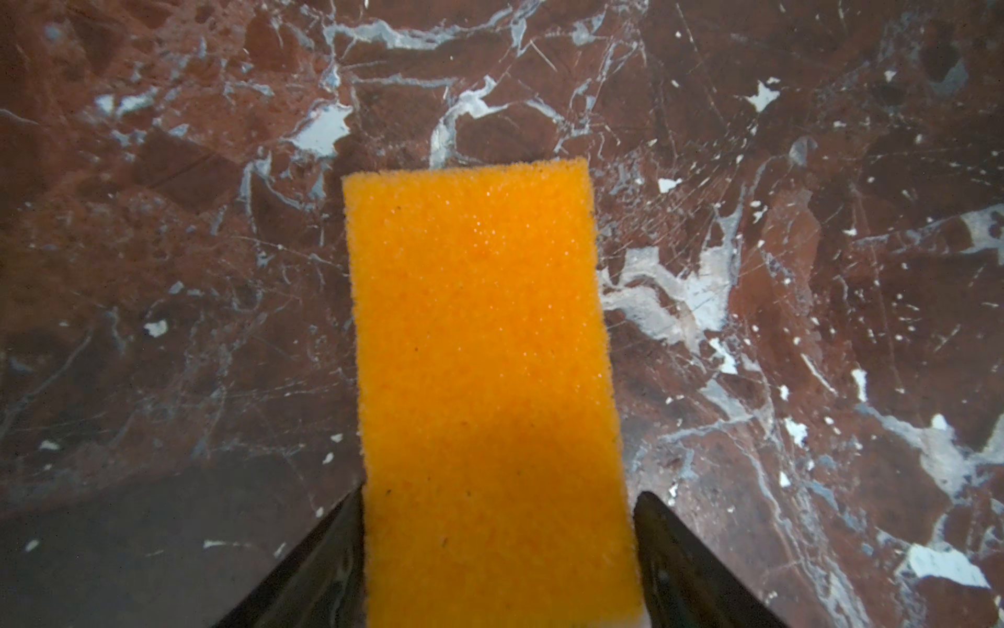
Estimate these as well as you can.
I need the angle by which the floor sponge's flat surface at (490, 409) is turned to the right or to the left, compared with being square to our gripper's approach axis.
4° to the right

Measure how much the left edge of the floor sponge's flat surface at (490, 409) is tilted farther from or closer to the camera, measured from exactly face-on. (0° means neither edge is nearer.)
3° closer to the camera

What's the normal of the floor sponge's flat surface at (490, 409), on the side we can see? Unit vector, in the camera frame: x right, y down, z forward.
(0.08, -0.12, -0.99)

